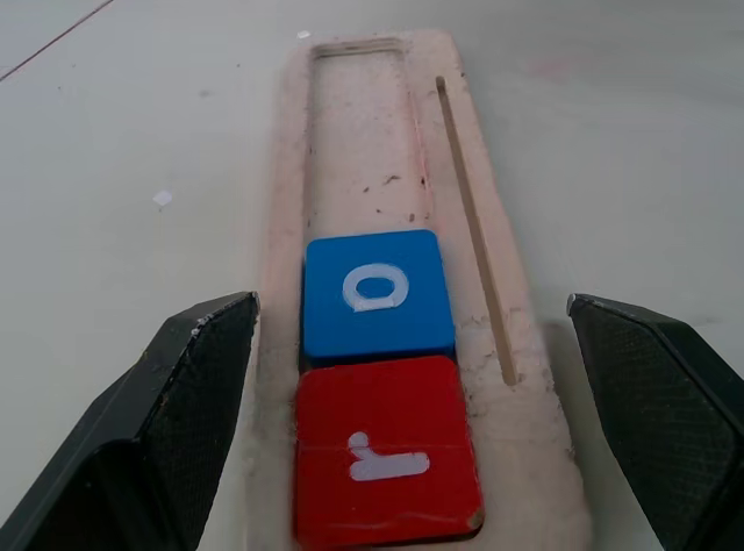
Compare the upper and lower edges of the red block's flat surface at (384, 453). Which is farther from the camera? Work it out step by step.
Normal (right, down, forward): x=-0.03, y=-0.56, z=-0.83
Result: upper
